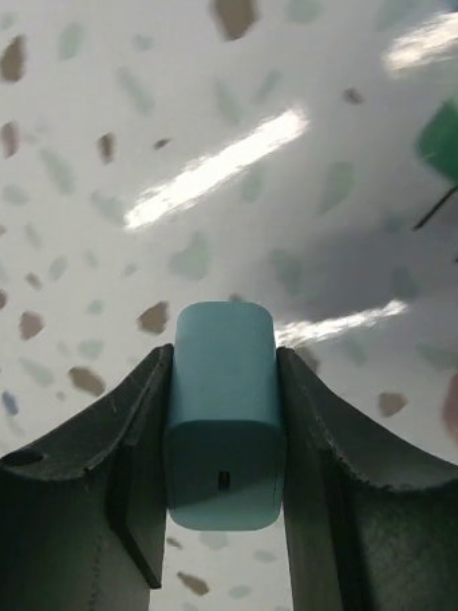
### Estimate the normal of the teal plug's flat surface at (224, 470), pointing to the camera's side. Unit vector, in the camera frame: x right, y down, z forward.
(0.01, 0.52, -0.86)

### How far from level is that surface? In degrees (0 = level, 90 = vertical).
28°

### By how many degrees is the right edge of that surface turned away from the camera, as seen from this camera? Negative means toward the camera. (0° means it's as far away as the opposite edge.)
0

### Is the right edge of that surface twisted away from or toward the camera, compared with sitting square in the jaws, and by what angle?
Away by 1°

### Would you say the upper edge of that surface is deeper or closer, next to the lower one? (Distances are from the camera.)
Closer

